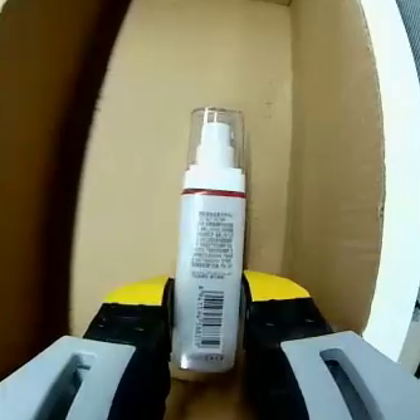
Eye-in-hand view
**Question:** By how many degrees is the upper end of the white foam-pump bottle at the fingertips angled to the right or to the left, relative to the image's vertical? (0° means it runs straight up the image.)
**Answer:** 3° right

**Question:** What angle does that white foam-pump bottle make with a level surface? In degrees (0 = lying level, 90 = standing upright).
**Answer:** 9°

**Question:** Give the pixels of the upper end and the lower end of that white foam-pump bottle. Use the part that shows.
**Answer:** column 218, row 108 and column 202, row 372

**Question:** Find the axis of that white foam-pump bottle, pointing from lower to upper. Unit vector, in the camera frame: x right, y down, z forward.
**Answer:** x=0.06, y=-0.99, z=0.15

